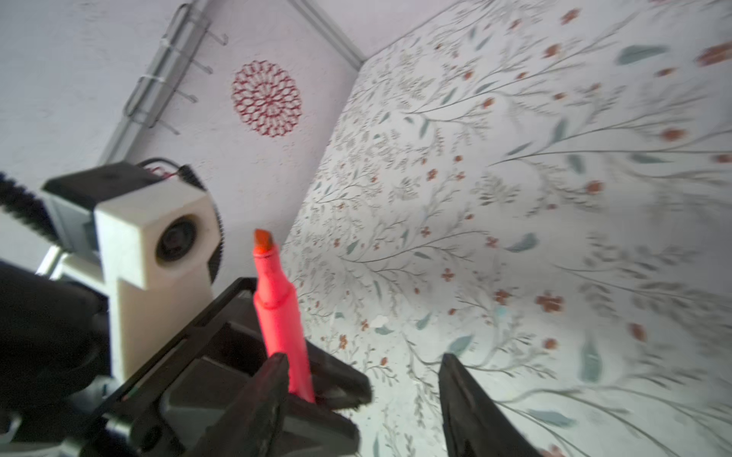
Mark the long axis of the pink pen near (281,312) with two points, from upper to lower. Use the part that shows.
(255,229) and (309,405)
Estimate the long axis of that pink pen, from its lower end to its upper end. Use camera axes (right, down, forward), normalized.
(-0.13, -0.91, -0.41)
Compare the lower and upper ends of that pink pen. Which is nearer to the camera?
upper
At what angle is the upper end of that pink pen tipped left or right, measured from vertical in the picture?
17 deg left
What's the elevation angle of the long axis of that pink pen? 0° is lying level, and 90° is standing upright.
42 deg
